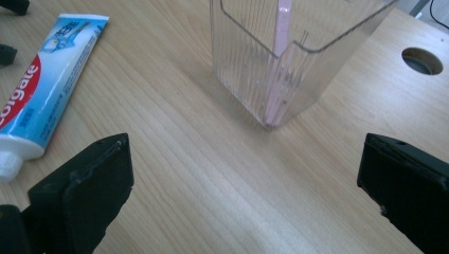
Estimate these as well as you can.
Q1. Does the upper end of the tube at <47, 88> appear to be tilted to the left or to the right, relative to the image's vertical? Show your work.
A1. Ends: upper <87, 4>; lower <2, 180>
Result: Right

